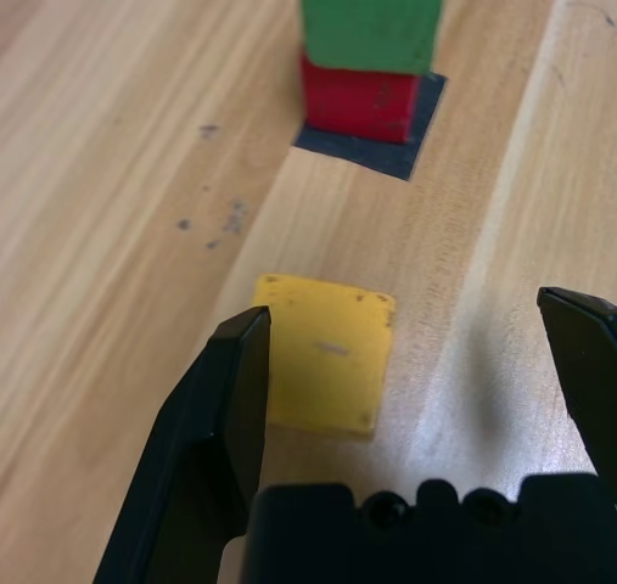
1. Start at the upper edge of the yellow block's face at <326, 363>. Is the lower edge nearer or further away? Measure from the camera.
nearer
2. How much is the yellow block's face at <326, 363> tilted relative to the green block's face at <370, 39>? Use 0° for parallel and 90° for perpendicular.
85°
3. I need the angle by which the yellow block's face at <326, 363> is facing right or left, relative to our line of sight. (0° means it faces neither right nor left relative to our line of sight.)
left by 3°
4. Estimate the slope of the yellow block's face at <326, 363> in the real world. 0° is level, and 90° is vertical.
1°
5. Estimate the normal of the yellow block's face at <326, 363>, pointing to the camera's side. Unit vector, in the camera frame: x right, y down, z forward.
(-0.09, -0.29, -0.95)
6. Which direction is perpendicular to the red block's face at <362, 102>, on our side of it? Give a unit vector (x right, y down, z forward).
(-0.24, 0.92, -0.30)
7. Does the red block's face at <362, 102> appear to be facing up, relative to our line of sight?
no
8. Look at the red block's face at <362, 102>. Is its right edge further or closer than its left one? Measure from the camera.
closer
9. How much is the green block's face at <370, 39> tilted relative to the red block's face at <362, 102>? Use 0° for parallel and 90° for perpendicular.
5°
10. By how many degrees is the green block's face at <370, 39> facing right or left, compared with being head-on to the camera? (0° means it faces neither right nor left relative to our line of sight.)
left by 9°
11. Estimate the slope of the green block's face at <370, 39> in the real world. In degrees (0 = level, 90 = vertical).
85°
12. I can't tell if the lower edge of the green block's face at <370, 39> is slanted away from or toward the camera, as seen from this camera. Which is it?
away from the camera
